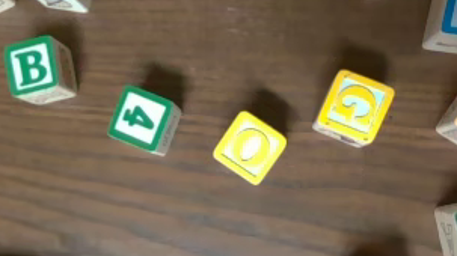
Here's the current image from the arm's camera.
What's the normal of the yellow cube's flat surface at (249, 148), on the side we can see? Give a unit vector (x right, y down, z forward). x=-0.07, y=-0.12, z=-0.99
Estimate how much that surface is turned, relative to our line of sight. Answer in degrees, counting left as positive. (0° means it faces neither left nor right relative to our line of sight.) 2
